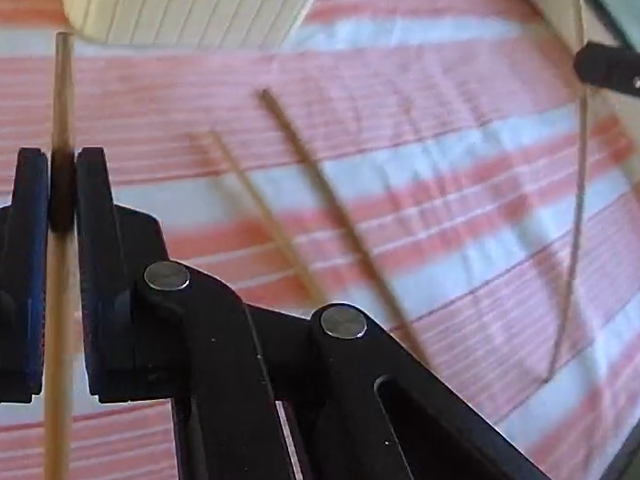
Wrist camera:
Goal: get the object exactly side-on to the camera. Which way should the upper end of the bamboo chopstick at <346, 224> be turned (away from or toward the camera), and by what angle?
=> turn it toward the camera by 7 degrees
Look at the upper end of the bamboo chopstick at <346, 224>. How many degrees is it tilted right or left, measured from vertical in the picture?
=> left by 31 degrees
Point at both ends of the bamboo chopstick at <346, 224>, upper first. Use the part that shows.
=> <262, 90> and <423, 358>
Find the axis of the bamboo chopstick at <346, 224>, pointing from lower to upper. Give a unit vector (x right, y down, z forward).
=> [-0.52, -0.85, 0.12]
